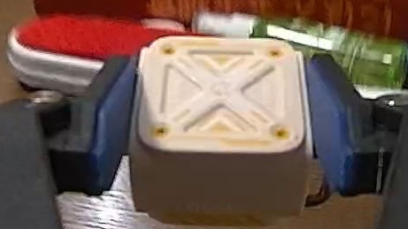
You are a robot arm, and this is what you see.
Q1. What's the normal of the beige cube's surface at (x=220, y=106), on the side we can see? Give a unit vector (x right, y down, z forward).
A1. (-0.01, -0.51, -0.86)

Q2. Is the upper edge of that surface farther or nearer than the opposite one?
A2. Farther

